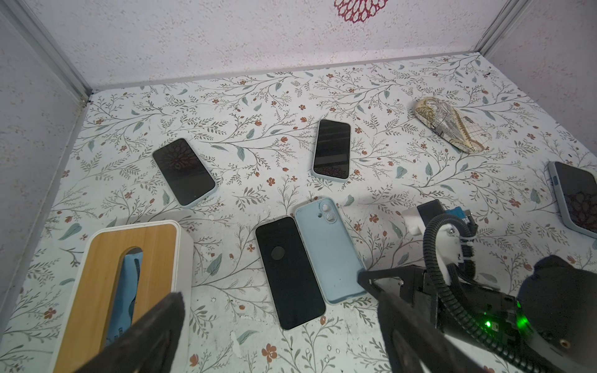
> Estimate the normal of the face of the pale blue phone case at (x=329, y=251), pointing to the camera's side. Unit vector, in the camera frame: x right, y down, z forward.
(0.09, -0.51, -0.86)
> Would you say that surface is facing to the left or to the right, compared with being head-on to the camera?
right
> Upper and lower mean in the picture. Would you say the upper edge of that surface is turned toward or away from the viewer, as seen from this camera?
away
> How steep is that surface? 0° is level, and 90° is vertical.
1°
